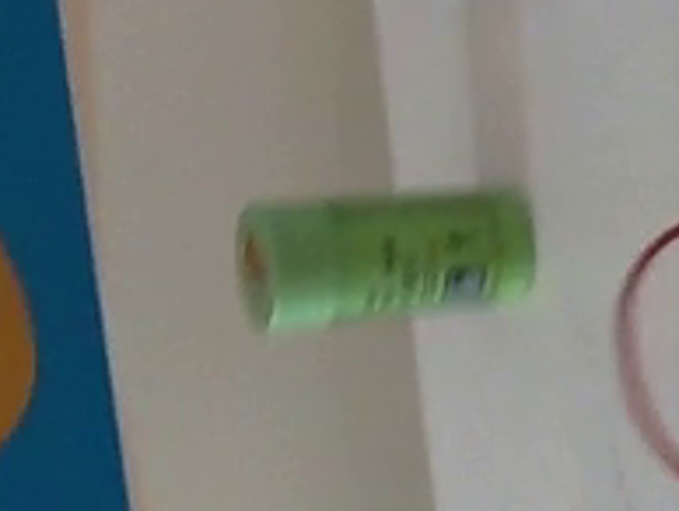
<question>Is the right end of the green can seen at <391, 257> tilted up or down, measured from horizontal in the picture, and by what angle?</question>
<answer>3 degrees up</answer>
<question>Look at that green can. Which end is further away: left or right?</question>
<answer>Right</answer>
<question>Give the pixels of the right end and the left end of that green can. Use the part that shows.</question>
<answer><533, 249> and <240, 266></answer>
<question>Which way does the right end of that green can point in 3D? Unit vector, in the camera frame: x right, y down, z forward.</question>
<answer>[0.95, -0.06, 0.30]</answer>
